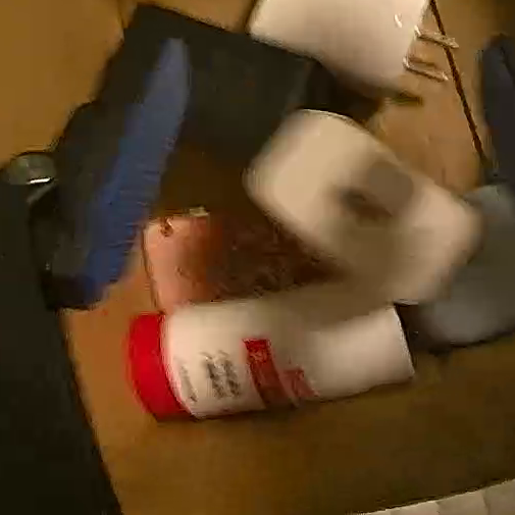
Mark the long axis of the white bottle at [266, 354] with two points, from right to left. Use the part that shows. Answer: [400, 321] and [130, 374]
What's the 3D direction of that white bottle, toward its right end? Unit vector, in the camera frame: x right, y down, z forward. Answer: [0.96, -0.24, -0.14]
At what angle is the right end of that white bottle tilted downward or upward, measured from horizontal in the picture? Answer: 11 deg up
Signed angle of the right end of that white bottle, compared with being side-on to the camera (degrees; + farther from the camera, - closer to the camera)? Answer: -10
